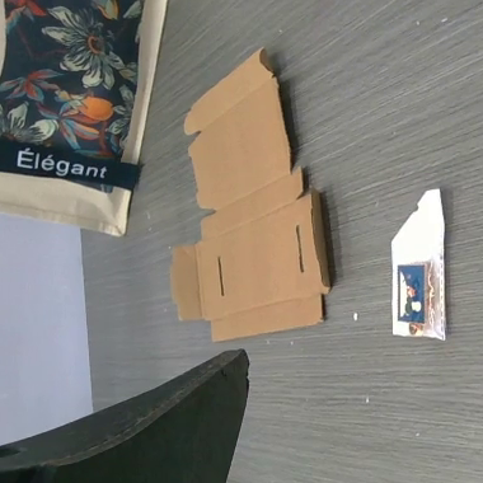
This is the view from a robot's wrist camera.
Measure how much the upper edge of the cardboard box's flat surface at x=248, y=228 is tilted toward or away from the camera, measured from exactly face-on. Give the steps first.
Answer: Normal (right, down, forward): (-0.85, -0.03, -0.53)
Result: Away from the camera by 5°
